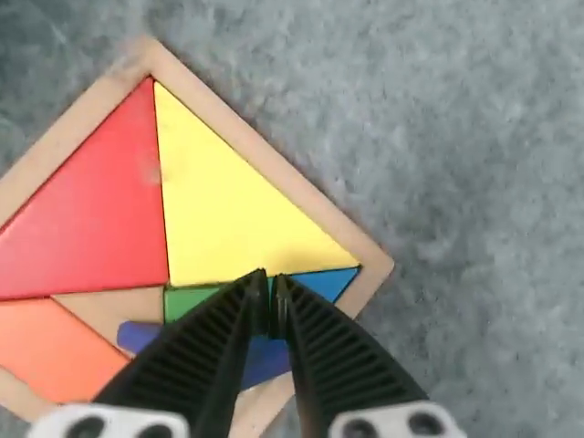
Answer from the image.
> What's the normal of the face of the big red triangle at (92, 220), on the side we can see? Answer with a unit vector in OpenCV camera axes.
x=0.19, y=0.03, z=-0.98
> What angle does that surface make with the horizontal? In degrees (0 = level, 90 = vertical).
2°
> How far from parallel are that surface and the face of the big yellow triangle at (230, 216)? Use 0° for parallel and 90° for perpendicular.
2°
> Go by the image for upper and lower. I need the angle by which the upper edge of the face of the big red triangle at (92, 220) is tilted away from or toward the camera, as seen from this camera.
2° toward the camera
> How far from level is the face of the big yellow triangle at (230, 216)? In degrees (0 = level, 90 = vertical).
1°
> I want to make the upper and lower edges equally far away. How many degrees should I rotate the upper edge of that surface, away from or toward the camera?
Turn it 2° away from the camera
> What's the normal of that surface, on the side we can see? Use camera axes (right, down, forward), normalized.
x=0.23, y=0.04, z=-0.97
